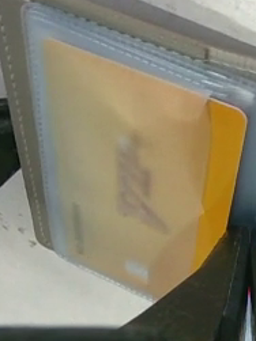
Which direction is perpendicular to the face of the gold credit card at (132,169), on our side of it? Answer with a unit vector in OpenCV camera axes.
x=-0.57, y=0.53, z=-0.62
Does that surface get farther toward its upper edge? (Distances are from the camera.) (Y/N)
N
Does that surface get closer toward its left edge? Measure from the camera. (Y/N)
N
